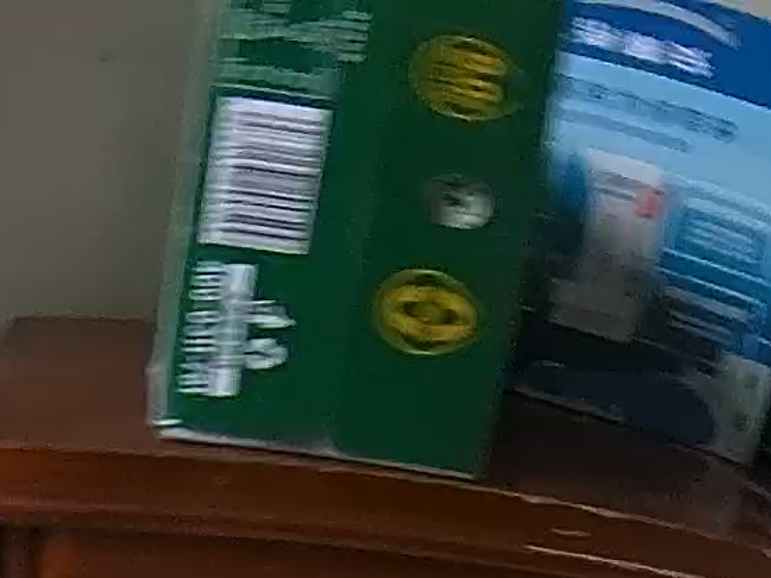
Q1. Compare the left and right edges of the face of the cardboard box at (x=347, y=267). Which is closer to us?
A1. Left

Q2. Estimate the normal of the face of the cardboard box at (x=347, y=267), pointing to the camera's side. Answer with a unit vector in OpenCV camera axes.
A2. x=0.18, y=0.07, z=-0.98

